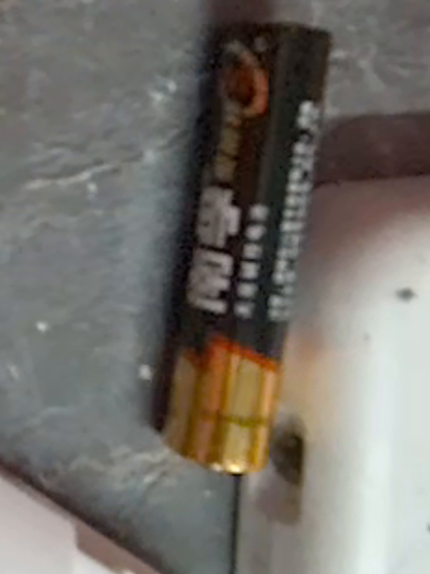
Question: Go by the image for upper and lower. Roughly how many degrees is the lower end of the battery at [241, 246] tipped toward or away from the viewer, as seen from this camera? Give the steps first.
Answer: Ends: lower [205, 467]; upper [278, 23]
Axis, upper to lower (right, down, forward): (-0.17, 0.97, 0.15)
Result: 7 deg away

